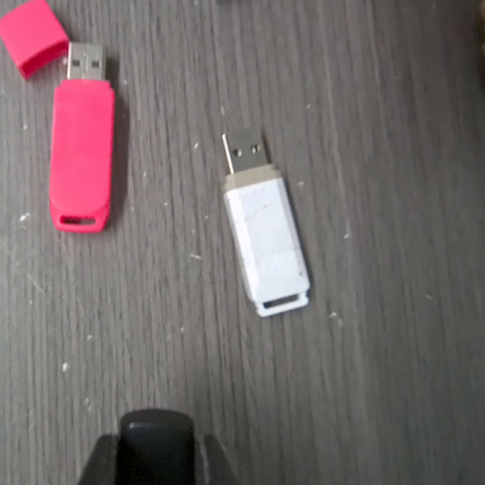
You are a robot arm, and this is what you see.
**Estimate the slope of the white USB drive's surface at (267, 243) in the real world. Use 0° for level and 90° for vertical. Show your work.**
Normal (right, down, forward): [0.15, -0.01, -0.99]
Up: [0.22, -0.06, -0.97]
Result: 5 degrees

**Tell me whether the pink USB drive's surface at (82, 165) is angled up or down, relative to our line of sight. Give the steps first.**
Normal (right, down, forward): [0.23, -0.08, -0.97]
Result: up

